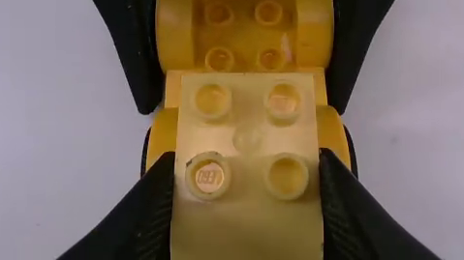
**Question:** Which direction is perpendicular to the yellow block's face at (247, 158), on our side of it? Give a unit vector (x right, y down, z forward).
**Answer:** x=-0.03, y=-0.18, z=-0.98

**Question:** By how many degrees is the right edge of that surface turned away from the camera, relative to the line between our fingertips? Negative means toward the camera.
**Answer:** 1

